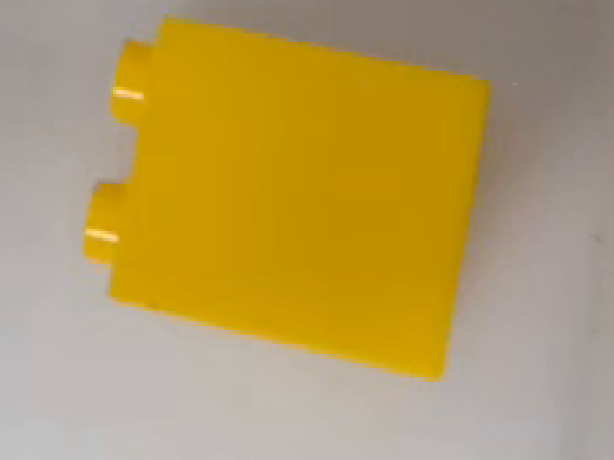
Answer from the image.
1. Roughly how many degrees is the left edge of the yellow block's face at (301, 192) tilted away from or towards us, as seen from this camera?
away from us by 2°
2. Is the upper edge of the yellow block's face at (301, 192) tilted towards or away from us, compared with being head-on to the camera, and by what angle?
0°
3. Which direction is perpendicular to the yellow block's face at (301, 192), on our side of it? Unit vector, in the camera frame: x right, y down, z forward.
[-0.04, 0.02, -1.00]
